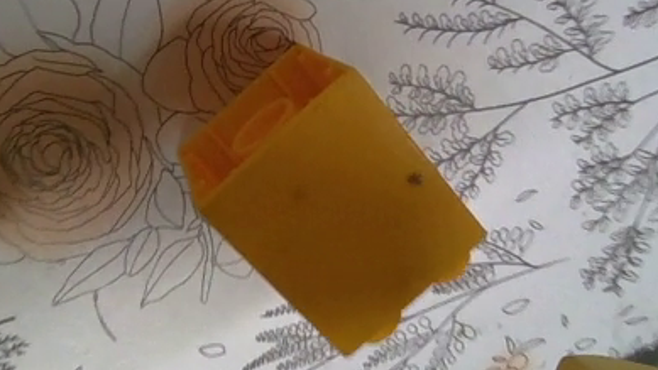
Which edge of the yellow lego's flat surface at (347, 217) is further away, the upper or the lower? lower
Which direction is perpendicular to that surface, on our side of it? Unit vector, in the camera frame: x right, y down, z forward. (0.20, 0.25, -0.95)
